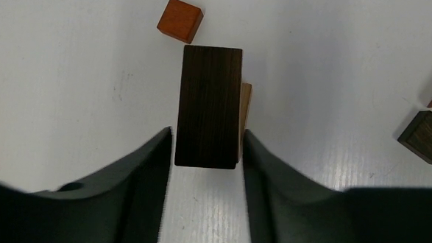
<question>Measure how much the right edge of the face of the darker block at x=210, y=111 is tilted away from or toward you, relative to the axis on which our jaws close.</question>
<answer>1° away from me</answer>
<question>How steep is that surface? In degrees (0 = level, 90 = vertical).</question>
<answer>9°</answer>
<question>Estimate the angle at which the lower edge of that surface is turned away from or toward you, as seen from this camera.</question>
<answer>4° toward me</answer>
